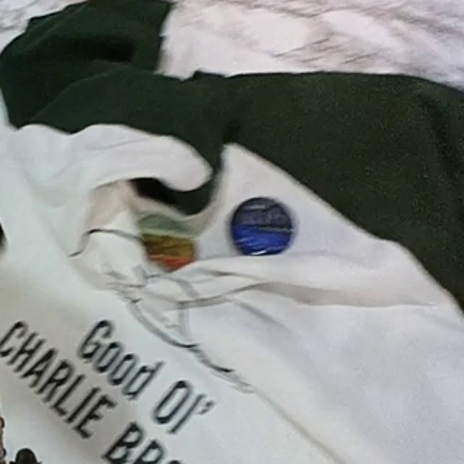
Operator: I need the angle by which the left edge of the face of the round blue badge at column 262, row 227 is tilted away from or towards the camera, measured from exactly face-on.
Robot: 2 degrees away from the camera
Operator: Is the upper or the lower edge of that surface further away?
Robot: The upper edge
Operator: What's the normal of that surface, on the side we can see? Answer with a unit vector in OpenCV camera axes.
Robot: (-0.08, -0.53, -0.85)
